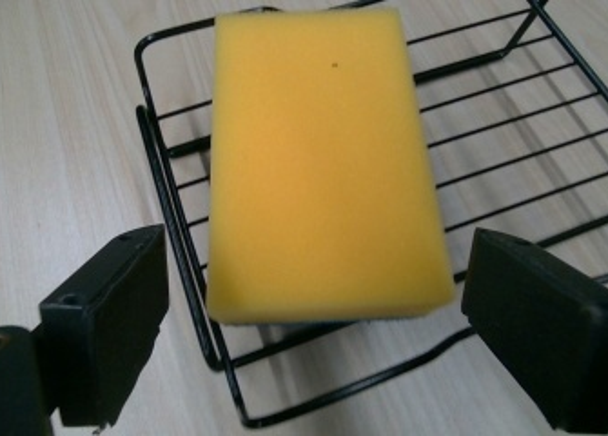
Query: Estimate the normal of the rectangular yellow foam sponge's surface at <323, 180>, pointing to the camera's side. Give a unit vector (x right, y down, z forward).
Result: x=0.06, y=-0.36, z=-0.93
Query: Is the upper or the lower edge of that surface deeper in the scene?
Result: the upper edge
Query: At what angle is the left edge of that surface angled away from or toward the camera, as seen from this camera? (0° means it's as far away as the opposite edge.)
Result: 6° toward the camera
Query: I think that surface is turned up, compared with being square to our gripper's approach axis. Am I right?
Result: yes
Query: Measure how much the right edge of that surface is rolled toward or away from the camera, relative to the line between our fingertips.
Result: 1° toward the camera
